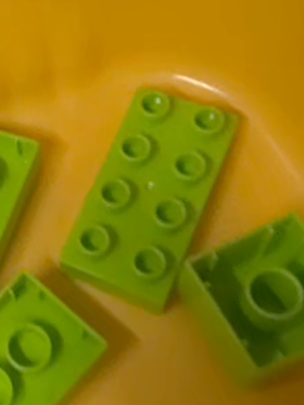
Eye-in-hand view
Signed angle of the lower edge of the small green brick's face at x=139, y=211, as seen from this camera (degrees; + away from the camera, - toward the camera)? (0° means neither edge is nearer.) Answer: -28
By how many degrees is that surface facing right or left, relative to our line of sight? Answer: Right by 2 deg
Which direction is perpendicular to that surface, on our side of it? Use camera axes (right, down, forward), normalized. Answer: x=0.04, y=-0.47, z=-0.88
